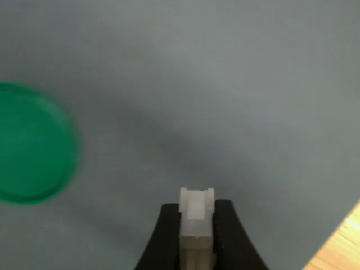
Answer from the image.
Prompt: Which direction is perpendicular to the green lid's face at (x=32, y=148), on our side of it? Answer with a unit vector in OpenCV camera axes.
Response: x=-0.02, y=0.25, z=-0.97

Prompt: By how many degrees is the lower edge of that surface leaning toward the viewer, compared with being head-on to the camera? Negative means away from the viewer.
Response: -18

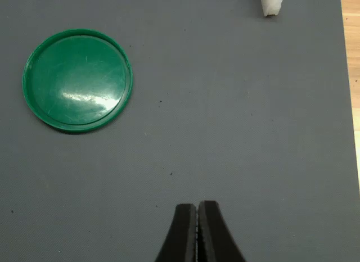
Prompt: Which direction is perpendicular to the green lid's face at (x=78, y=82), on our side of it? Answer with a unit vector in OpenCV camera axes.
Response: x=0.03, y=-0.28, z=-0.96

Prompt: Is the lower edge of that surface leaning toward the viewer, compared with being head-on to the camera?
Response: Yep.

